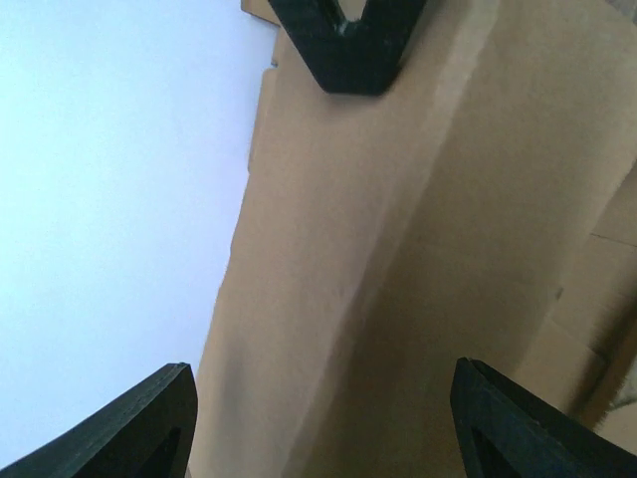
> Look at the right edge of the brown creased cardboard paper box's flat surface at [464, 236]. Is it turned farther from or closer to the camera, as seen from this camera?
Farther
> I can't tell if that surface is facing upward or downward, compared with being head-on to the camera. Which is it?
Down
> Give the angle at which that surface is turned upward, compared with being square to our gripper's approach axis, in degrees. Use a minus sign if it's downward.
0
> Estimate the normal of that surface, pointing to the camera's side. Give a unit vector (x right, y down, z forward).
[0.32, 0.39, -0.86]
